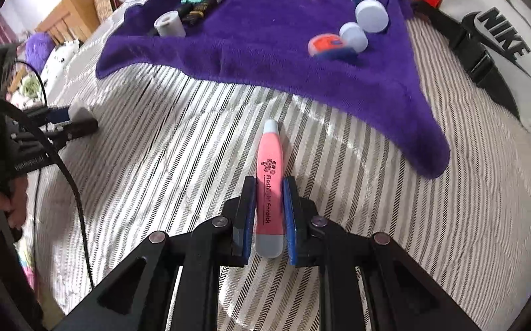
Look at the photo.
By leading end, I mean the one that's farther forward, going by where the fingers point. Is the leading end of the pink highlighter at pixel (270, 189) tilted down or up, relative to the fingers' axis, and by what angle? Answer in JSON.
{"direction": "up", "degrees": 45}
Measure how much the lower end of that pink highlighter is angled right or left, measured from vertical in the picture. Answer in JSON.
{"direction": "none", "degrees": 0}
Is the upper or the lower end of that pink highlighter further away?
the upper end
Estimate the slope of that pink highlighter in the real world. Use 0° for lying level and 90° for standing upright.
3°
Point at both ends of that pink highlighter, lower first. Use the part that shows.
(271, 258) and (270, 119)
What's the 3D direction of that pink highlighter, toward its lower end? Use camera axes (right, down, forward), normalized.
x=0.00, y=0.94, z=-0.35
